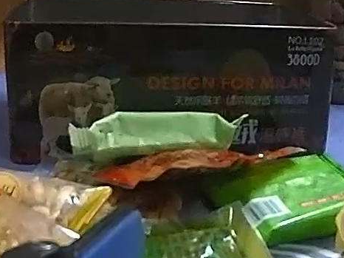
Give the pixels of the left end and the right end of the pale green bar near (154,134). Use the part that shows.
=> (69,142) and (240,125)
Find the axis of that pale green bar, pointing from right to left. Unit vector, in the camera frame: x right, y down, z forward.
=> (-0.99, 0.10, -0.11)
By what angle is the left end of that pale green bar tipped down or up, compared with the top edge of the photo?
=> 6 deg down
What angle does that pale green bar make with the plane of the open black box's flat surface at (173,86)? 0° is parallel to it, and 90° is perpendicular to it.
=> 0 deg
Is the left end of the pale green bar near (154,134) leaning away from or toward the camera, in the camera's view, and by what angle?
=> 5 deg toward the camera
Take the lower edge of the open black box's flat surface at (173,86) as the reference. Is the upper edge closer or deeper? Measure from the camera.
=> Closer
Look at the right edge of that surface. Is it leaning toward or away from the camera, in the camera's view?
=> Away from the camera
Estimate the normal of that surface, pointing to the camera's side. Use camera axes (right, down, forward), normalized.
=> (0.15, 0.34, -0.93)
